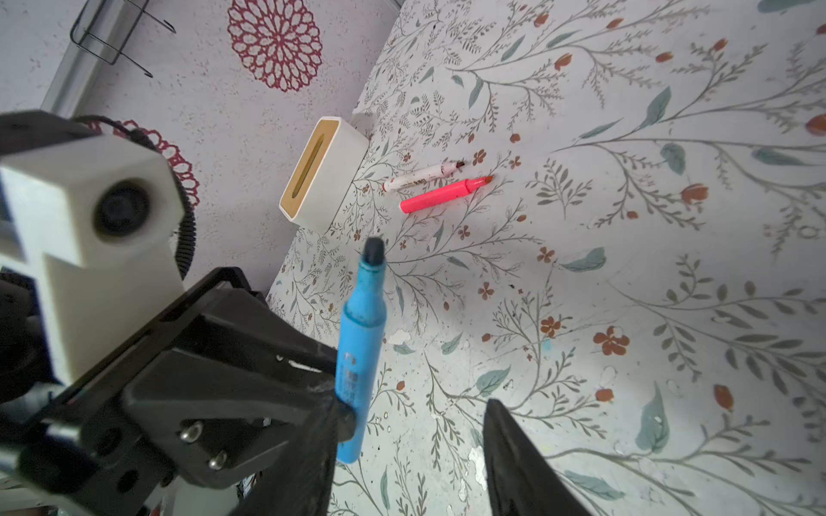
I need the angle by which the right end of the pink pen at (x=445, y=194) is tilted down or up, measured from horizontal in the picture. Up by 18°
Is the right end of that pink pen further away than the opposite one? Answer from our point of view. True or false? False
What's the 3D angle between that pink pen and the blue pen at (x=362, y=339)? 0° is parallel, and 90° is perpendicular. 56°
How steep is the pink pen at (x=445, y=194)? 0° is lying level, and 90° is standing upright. 1°
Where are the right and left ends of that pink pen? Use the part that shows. (x=493, y=178) and (x=400, y=208)
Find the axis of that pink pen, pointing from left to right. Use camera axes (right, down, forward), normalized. (0.72, -0.10, -0.68)
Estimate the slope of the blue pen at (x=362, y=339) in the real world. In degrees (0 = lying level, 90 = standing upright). 30°
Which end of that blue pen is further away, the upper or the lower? The lower end
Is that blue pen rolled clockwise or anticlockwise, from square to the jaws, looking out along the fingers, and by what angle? Clockwise by 9°
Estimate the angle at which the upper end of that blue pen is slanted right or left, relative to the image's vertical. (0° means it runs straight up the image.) Right by 5°
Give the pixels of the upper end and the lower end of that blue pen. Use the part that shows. (x=371, y=237) and (x=350, y=463)
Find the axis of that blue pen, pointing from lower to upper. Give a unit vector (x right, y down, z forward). (0.16, -0.84, -0.53)
